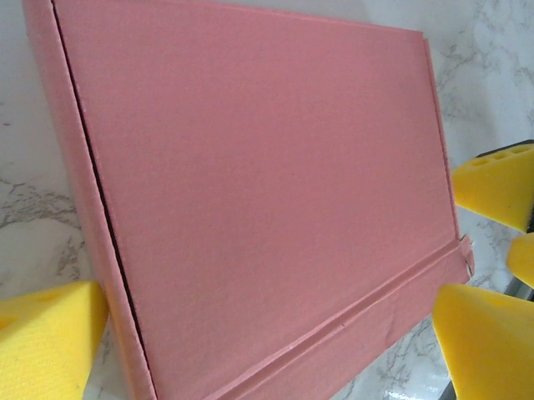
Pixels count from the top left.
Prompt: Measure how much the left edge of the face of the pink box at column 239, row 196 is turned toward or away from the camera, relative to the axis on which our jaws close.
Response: Toward by 34 degrees.

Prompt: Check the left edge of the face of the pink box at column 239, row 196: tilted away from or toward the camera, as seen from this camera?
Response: Toward.

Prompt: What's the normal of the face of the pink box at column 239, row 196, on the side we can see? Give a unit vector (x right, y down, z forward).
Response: x=0.55, y=-0.06, z=-0.83

